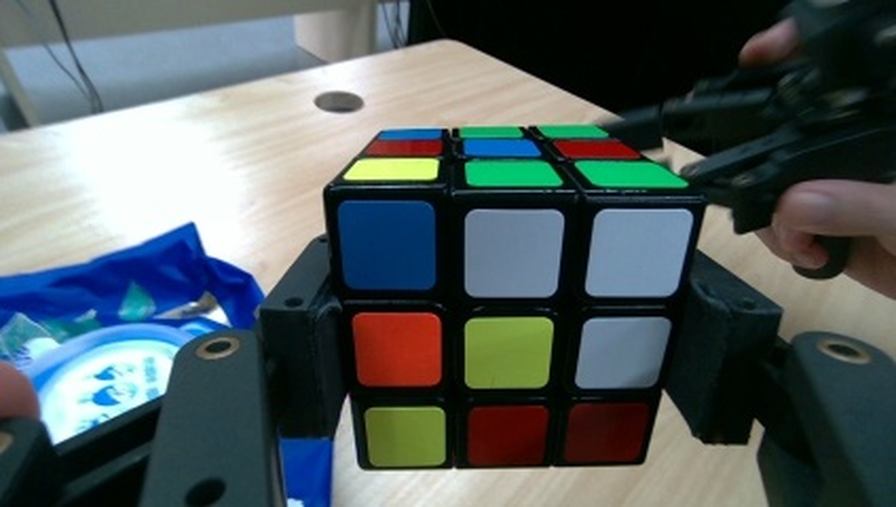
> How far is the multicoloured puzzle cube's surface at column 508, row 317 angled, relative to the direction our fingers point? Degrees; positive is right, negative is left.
0
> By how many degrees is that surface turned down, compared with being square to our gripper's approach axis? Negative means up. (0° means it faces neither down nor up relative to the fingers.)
2
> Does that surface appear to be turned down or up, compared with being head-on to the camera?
Down
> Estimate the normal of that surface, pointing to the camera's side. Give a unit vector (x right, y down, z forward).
x=0.00, y=0.33, z=-0.95
